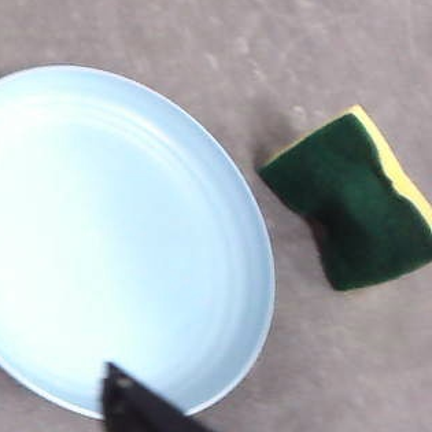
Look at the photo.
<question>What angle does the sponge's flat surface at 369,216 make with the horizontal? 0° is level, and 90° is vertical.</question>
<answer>77°</answer>
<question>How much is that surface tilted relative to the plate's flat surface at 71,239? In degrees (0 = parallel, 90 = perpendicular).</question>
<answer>75°</answer>
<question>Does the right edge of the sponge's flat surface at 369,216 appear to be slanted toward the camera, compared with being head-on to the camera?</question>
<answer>Yes</answer>
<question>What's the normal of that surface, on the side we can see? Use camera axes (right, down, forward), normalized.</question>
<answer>x=-0.48, y=0.17, z=-0.86</answer>
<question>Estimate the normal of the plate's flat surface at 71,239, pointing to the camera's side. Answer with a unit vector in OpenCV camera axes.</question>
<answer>x=0.59, y=-0.41, z=-0.70</answer>
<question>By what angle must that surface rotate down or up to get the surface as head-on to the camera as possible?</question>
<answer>Turn it down by 25°</answer>
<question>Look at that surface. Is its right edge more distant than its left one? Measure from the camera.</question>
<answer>Yes</answer>
